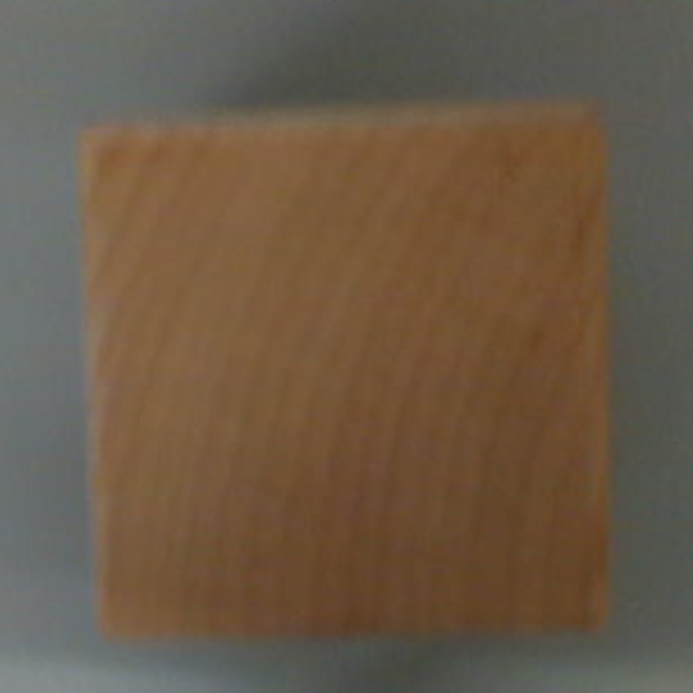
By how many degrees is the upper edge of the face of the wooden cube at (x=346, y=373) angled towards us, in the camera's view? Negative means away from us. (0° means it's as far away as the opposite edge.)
3

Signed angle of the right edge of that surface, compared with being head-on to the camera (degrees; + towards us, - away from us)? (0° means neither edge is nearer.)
-1

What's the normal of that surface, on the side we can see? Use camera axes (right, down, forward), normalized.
(0.02, 0.04, -1.00)

